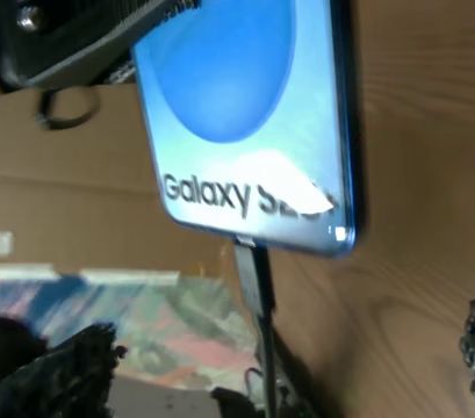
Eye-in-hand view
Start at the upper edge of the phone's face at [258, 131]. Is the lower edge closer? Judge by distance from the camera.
No.
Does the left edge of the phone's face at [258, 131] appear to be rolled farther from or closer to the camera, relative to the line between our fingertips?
Farther.
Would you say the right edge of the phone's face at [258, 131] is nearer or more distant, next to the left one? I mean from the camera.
Nearer.
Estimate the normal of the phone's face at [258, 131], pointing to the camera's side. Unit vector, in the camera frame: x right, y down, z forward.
(-0.69, 0.30, -0.66)
